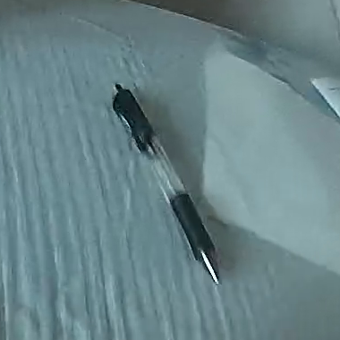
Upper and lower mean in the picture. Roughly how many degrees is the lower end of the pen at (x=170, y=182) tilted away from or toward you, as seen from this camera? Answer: toward by 30°
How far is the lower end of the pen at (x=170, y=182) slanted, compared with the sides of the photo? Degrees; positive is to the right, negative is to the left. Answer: 28
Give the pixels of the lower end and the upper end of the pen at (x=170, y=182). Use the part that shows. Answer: (x=219, y=282) and (x=115, y=86)
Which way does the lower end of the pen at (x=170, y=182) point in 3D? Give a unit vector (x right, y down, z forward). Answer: (0.40, 0.76, -0.51)
